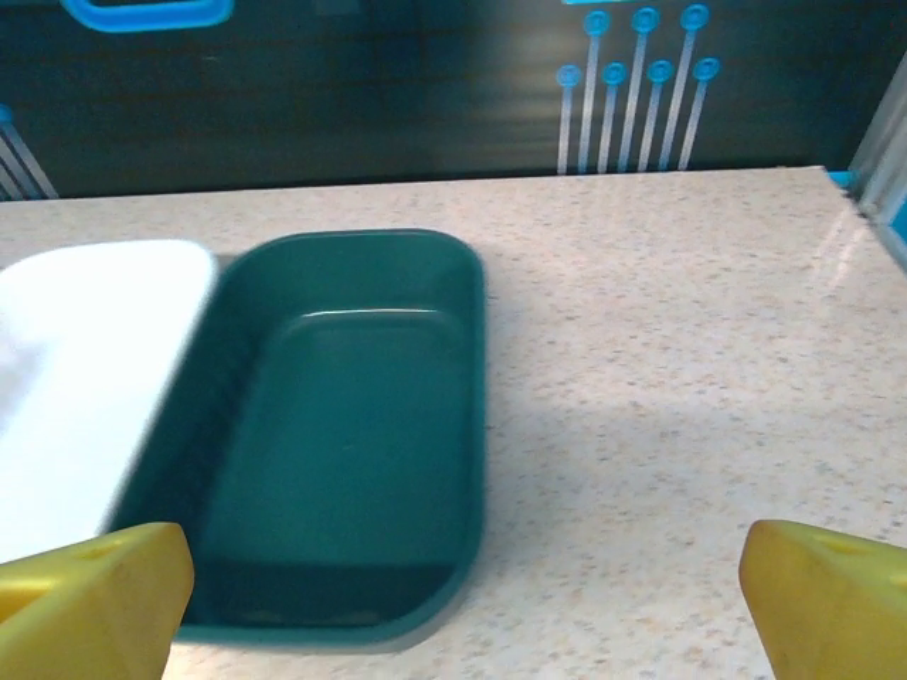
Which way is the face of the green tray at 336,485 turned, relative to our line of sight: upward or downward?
Up.
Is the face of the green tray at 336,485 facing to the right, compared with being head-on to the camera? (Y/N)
N
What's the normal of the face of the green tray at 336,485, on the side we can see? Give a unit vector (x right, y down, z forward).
x=-0.08, y=-0.67, z=-0.74
